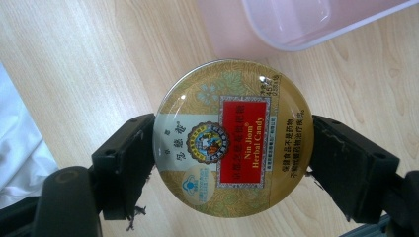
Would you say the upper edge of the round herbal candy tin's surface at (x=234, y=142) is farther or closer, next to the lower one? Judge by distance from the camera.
Closer.
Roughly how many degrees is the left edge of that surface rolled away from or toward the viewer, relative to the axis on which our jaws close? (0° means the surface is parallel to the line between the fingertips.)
1 deg toward.
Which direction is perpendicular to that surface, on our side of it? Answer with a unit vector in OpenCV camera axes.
[0.03, 0.18, -0.98]
